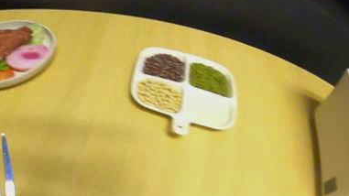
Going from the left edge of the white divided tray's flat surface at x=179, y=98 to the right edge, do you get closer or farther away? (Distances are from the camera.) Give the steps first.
Normal (right, down, forward): [0.13, -0.65, -0.75]
Result: Farther away.
